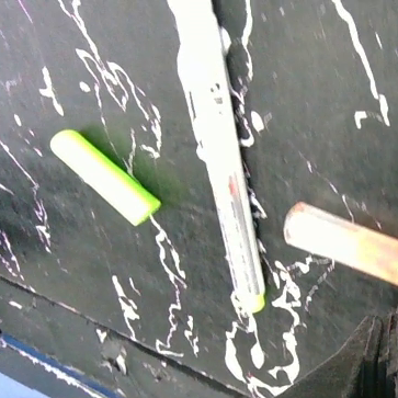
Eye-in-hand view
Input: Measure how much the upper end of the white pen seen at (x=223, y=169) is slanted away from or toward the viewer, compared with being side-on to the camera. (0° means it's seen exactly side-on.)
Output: 22 degrees toward the viewer.
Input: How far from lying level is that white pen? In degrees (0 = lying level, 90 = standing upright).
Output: 2 degrees.
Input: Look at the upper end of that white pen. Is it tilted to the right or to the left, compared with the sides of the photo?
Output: To the left.
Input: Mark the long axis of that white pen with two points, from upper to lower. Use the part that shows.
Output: (x=187, y=0) and (x=255, y=314)
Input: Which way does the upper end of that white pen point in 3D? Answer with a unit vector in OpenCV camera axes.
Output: (-0.19, -0.90, -0.40)
